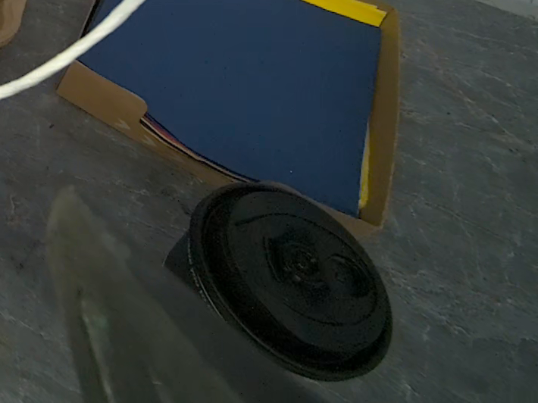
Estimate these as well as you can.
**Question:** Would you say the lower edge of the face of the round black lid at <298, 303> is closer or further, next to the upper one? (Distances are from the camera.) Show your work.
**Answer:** Normal (right, down, forward): x=0.51, y=-0.36, z=-0.78
Result: closer

